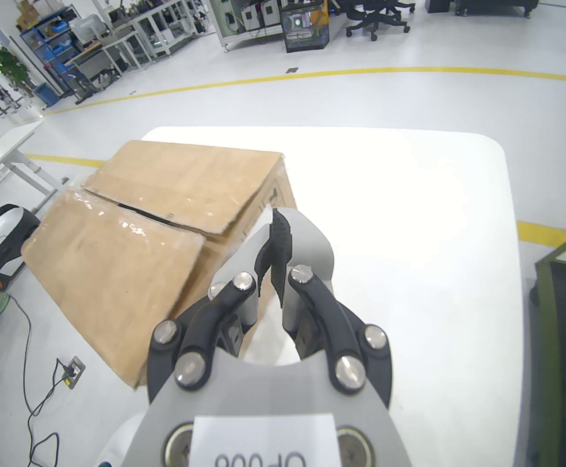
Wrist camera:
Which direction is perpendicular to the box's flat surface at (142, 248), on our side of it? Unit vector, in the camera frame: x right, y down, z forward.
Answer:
x=-0.23, y=-0.51, z=-0.83
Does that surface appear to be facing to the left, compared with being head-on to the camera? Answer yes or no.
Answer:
Yes
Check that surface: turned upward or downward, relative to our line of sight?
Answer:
Up
